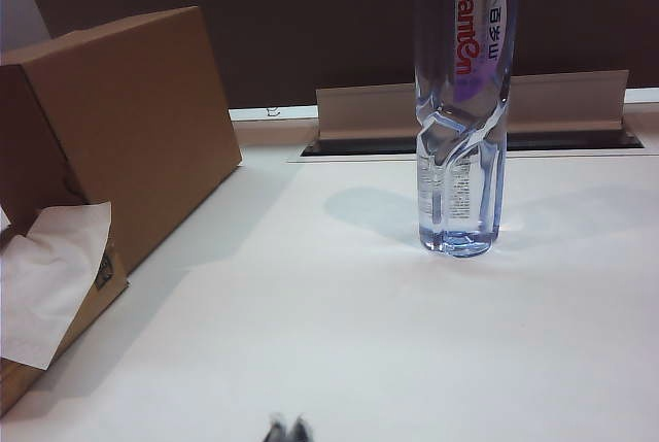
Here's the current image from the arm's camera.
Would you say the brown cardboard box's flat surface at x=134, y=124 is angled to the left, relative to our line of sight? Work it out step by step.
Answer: Normal (right, down, forward): x=0.95, y=0.03, z=-0.30
Result: No.
